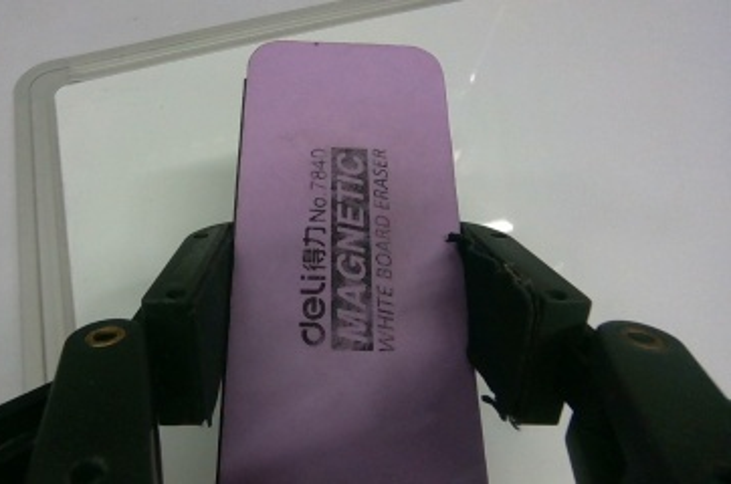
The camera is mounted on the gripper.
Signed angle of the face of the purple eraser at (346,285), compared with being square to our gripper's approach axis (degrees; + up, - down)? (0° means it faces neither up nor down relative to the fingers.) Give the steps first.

Normal (right, down, forward): [0.16, -0.35, -0.92]
Fingers: [-0.13, -0.30, 0.94]
Result: 38

